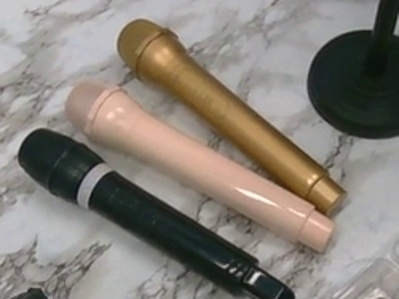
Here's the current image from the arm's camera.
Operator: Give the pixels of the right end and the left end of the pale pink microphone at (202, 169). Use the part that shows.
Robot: (330, 238) and (68, 97)
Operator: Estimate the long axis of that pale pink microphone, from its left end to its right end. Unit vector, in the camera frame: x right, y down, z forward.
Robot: x=0.84, y=0.44, z=-0.31
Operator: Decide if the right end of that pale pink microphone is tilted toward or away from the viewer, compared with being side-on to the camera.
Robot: toward
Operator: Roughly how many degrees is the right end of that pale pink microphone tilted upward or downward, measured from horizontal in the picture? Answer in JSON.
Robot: {"direction": "down", "degrees": 28}
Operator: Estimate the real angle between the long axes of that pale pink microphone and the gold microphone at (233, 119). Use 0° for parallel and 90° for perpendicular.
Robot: 13°
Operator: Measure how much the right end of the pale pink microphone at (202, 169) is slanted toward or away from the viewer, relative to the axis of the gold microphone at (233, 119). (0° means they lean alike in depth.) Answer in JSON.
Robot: {"direction": "away", "degrees": 4}
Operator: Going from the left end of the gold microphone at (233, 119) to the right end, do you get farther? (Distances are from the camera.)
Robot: no
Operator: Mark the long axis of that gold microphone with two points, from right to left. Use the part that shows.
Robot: (336, 206) and (124, 27)
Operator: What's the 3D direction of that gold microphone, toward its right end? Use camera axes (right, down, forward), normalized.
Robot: x=0.70, y=0.61, z=-0.38
